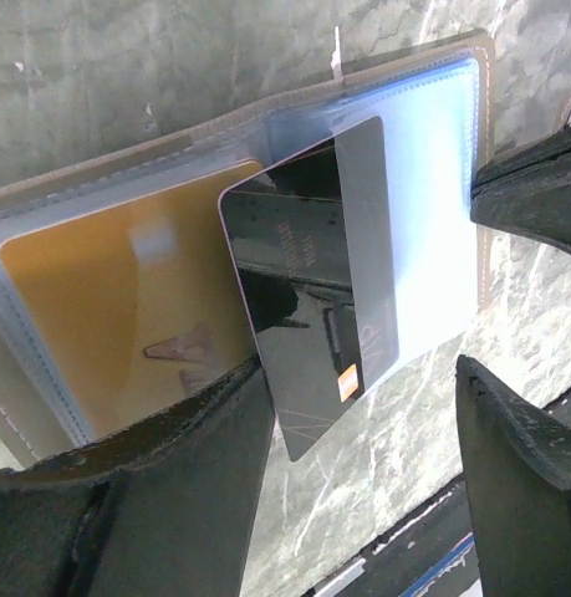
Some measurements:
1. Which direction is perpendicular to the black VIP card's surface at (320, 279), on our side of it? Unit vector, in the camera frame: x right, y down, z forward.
x=0.64, y=0.32, z=-0.70
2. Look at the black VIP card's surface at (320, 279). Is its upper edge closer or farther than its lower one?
closer
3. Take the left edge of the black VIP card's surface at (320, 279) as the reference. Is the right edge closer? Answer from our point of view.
nope
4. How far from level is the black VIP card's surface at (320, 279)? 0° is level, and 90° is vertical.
9°
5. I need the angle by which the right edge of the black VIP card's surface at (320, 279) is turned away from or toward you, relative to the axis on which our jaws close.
away by 49°
